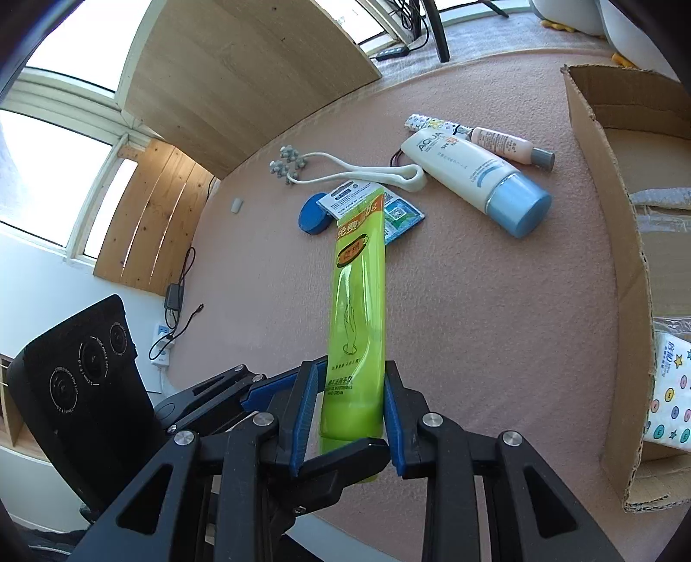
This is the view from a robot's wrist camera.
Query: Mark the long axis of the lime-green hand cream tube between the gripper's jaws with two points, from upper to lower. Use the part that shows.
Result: <362, 185> and <349, 455>
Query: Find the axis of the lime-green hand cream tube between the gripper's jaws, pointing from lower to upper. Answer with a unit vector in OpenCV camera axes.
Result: [0.06, -0.87, 0.49]
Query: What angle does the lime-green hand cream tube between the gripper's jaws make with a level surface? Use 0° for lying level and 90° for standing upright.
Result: 8 degrees
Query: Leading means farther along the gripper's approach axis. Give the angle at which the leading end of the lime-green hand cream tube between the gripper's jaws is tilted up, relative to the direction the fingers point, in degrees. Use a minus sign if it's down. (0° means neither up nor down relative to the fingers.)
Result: 50
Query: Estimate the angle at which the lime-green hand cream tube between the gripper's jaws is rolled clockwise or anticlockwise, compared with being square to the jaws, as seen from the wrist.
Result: clockwise by 4 degrees
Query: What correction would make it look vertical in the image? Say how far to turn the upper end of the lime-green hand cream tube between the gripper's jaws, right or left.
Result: turn it left by 3 degrees
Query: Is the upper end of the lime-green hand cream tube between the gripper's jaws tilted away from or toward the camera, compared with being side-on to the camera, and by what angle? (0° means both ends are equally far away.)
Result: away by 28 degrees
